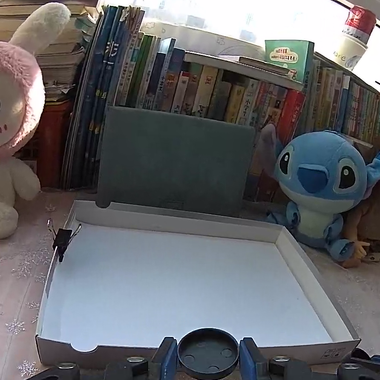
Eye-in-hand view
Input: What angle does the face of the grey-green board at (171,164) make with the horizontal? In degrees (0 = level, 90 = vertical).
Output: 74°
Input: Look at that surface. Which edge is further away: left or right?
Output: the right edge
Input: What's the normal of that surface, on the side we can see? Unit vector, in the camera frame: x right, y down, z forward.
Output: x=0.23, y=0.17, z=-0.96
